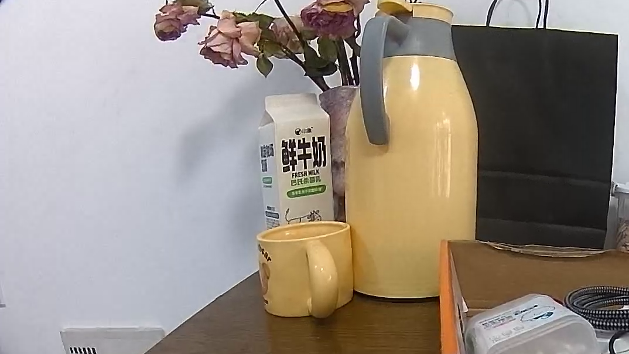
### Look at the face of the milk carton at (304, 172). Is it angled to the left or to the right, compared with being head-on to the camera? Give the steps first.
Normal (right, down, forward): (0.37, -0.01, -0.93)
Result: Right.

